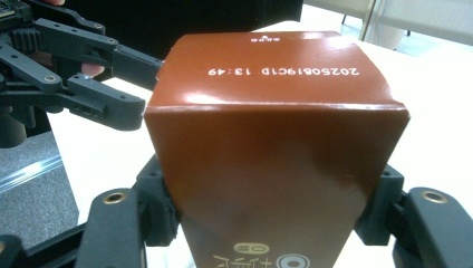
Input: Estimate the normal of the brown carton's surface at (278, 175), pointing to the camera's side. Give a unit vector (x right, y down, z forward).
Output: x=-0.02, y=0.62, z=-0.79
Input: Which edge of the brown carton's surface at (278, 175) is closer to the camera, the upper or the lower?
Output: the upper edge
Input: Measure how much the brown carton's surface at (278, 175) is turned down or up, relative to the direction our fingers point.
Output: down by 20 deg
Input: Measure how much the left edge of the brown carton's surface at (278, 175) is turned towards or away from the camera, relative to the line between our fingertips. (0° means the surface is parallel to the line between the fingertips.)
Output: away from the camera by 1 deg
